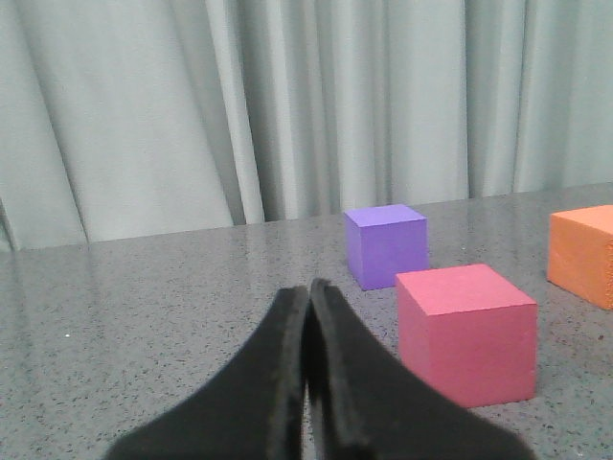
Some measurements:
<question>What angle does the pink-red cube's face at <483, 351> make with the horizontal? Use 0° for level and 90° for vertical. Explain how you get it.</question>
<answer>Normal (right, down, forward): [0.07, 0.28, -0.96]
Up: [-0.09, -0.95, -0.29]
Result: 90°.</answer>
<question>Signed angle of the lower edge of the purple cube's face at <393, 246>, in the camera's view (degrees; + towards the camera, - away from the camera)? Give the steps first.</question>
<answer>Normal (right, down, forward): [0.14, 0.27, -0.95]
Result: -19</answer>
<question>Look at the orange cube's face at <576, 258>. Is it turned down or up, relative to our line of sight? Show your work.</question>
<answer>Normal (right, down, forward): [-0.97, 0.16, -0.16]
Result: Down.</answer>
